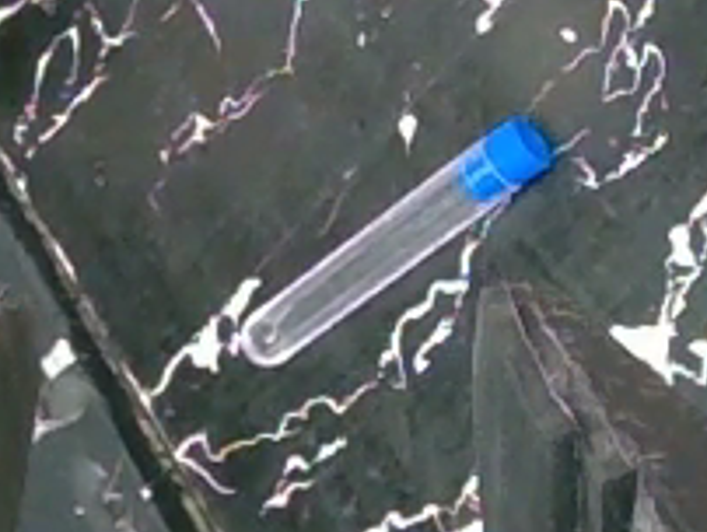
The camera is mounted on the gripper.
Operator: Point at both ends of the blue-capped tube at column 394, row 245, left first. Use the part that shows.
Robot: column 242, row 359 and column 545, row 131
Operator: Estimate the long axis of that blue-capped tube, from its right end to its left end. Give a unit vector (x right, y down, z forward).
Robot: x=-0.68, y=0.52, z=0.52
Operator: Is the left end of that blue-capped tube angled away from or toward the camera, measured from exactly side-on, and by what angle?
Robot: 30° away
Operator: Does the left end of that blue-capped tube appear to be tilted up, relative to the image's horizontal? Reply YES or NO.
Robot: NO
